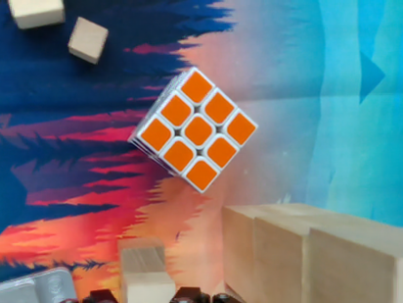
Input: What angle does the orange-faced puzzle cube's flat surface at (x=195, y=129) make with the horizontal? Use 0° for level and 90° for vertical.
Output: 1°
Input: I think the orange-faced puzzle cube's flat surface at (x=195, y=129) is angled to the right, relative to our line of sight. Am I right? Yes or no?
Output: yes
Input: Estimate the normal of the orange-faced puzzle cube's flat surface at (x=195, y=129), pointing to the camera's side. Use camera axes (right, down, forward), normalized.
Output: x=0.26, y=0.06, z=-0.96
